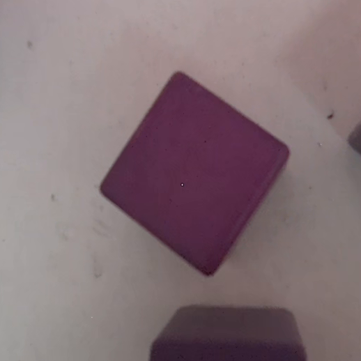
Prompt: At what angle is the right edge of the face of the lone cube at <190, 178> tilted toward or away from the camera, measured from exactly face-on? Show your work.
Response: Normal (right, down, forward): [-0.17, -0.03, -0.98]
Result: toward by 9 degrees

